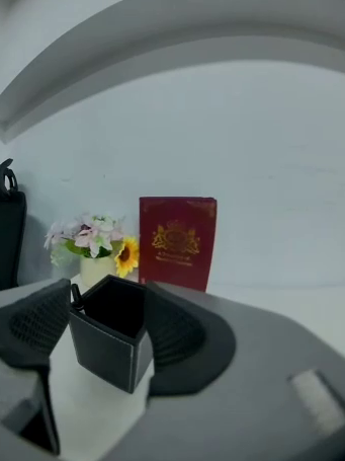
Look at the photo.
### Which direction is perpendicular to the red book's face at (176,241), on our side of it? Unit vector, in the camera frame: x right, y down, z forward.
x=-0.25, y=0.22, z=-0.94

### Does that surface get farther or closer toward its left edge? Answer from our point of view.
Farther

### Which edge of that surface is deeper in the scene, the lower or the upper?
Lower

